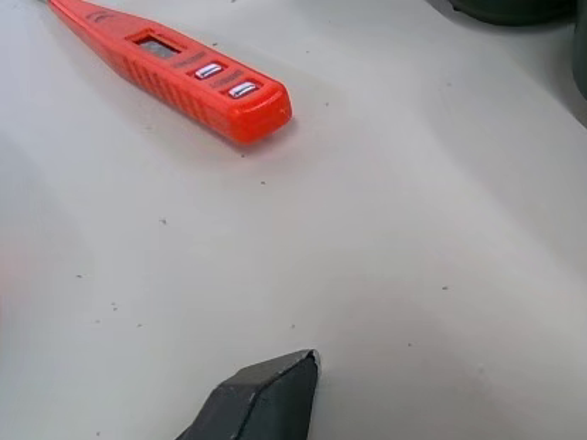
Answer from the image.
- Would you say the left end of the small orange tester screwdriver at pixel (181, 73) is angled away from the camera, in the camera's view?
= yes
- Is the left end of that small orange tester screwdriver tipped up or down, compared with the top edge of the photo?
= up
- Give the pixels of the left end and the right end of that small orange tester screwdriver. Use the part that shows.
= (47, 6) and (288, 125)
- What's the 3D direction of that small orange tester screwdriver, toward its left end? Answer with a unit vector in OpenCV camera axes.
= [-0.64, -0.38, 0.67]
